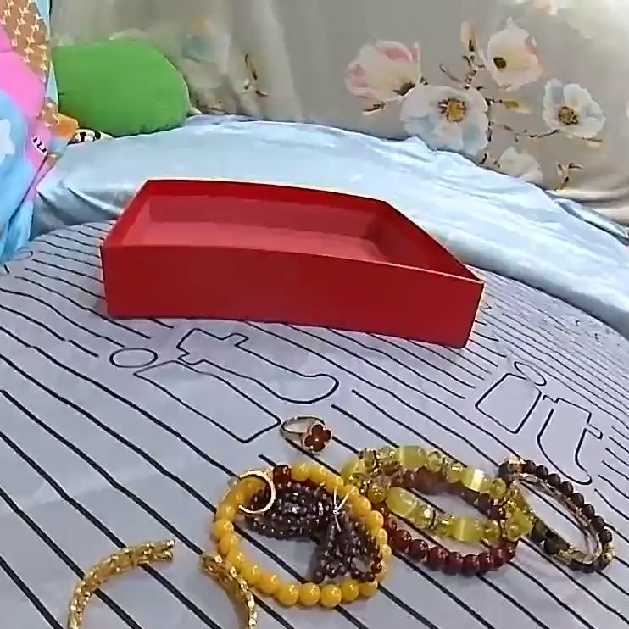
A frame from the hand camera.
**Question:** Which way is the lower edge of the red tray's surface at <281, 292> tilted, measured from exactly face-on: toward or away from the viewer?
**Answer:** away from the viewer

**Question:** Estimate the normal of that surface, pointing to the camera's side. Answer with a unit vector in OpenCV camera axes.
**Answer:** x=0.14, y=0.44, z=-0.89

